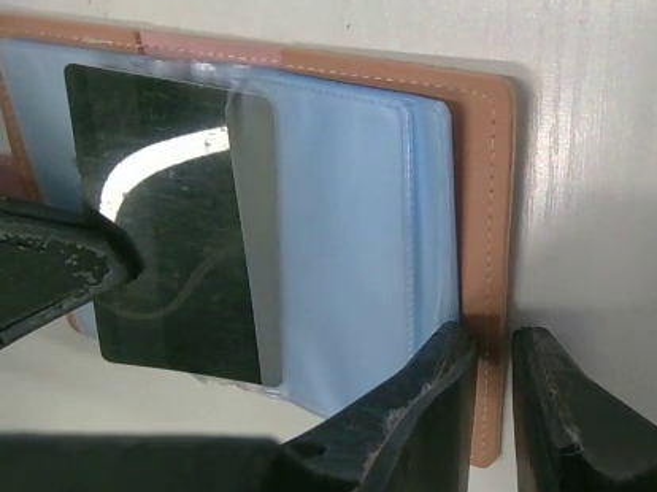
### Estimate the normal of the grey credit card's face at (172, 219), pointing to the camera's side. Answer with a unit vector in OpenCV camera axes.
[-0.49, 0.36, -0.79]

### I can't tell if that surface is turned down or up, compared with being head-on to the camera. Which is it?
Down.

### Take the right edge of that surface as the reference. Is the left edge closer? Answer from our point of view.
Nope.

